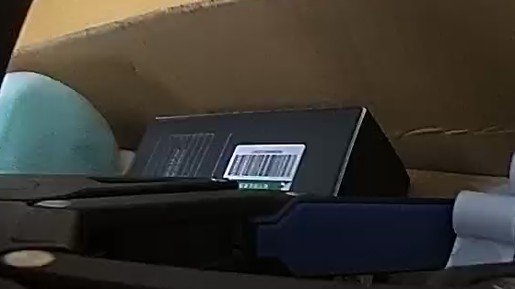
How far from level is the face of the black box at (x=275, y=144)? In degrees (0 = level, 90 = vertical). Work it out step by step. Normal (right, down, forward): x=-0.51, y=-0.52, z=-0.68
Up: x=-0.54, y=-0.55, z=-0.64
Result: 3°
